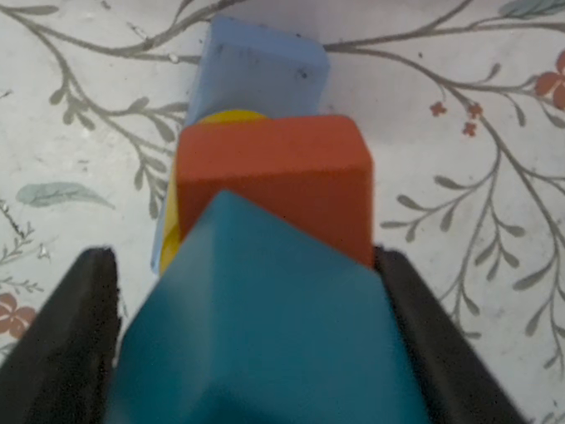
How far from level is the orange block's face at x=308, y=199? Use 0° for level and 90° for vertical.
6 deg
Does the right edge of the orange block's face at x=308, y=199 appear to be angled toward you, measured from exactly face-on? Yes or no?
no
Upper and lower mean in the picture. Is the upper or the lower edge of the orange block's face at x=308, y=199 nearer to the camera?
the upper edge
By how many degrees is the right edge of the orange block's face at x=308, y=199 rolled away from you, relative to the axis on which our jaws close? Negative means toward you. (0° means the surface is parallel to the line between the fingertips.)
1
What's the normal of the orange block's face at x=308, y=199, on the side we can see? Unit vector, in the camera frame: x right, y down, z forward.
[0.10, 0.50, -0.86]
